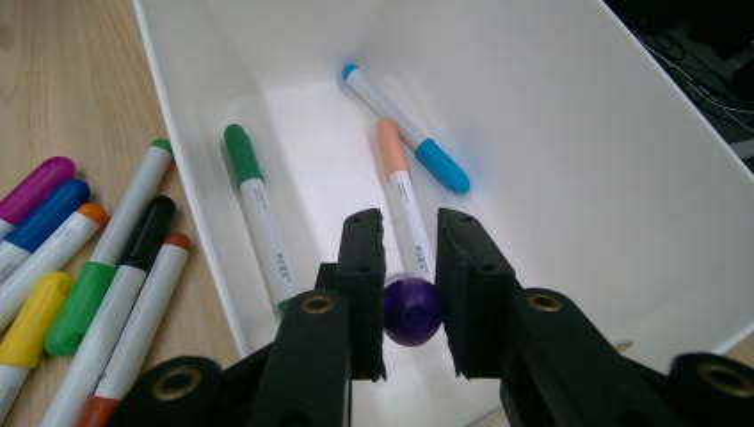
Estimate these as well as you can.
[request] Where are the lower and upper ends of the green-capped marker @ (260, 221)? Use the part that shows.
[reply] (289, 315) and (230, 124)
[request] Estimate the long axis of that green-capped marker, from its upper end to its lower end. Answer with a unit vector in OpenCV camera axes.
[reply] [0.37, 0.87, -0.33]
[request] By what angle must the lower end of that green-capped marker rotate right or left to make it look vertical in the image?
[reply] Turn it 17° left
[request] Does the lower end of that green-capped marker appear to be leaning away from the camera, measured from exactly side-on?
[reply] No
